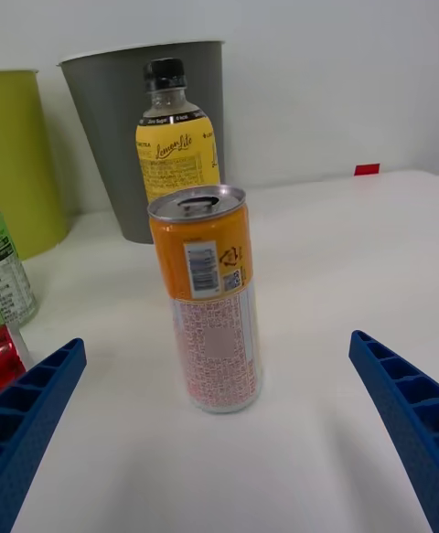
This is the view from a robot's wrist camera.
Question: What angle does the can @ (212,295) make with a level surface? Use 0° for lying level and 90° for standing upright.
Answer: 89 degrees

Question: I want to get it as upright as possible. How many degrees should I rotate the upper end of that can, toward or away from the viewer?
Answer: 0 degrees

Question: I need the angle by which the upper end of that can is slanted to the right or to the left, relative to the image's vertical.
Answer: Left by 8 degrees

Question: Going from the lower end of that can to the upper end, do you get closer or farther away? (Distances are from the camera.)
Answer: Closer

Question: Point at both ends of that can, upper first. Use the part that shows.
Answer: (197,187) and (228,412)

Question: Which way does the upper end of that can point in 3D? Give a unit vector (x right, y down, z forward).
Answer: x=-0.11, y=-0.87, z=-0.49

